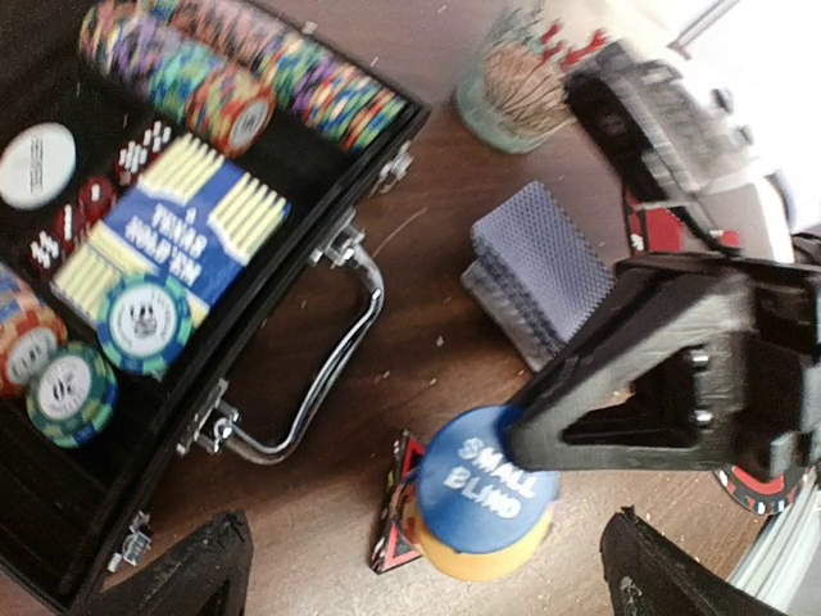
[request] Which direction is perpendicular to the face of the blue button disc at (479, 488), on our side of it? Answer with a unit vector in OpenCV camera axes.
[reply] (0.25, -0.14, -0.96)
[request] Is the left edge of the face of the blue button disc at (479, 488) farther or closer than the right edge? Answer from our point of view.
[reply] Closer
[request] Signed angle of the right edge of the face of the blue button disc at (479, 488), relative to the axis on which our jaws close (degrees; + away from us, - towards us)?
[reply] 17
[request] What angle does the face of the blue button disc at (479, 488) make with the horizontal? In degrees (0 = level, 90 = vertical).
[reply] 12 degrees
